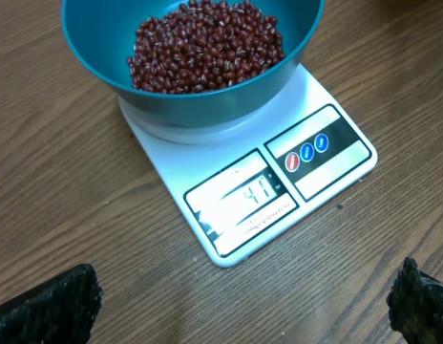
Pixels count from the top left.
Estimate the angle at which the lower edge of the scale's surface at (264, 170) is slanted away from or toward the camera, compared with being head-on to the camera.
18 deg toward the camera.

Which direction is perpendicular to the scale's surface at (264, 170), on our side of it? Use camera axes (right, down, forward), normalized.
x=-0.07, y=-0.31, z=-0.95

